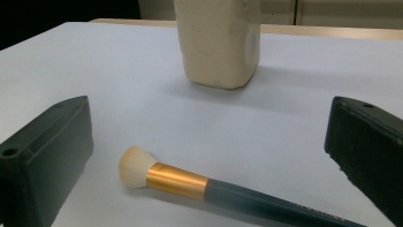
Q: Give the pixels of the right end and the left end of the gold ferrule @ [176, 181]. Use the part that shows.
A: [205, 189] and [148, 172]
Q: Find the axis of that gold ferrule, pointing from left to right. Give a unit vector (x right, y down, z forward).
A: [0.94, 0.17, -0.29]
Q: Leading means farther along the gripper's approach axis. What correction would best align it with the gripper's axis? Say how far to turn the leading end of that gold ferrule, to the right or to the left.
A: Turn it 67° right.
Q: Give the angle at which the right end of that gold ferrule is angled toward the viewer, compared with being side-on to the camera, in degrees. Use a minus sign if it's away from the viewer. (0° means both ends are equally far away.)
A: 19
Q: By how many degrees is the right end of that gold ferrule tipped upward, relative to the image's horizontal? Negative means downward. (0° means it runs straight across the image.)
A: -16
